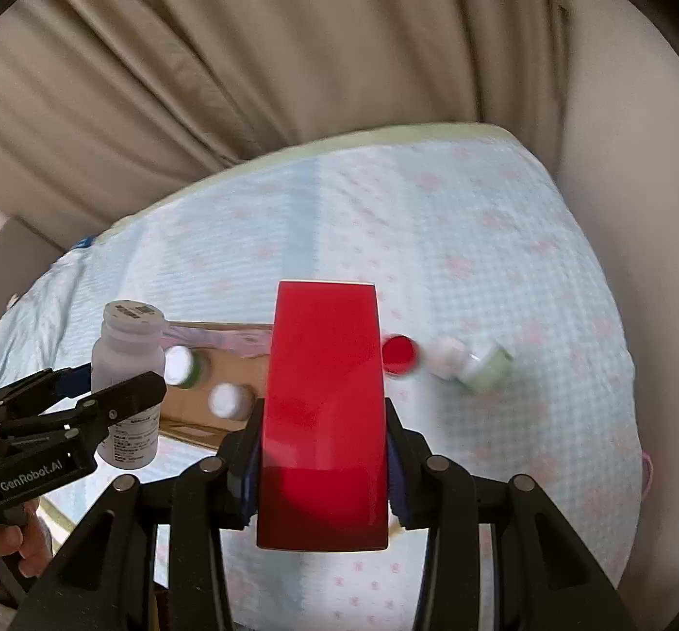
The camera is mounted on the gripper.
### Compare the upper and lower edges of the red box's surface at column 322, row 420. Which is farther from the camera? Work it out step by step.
Normal (right, down, forward): [0.06, -0.54, -0.84]
Result: The upper edge.

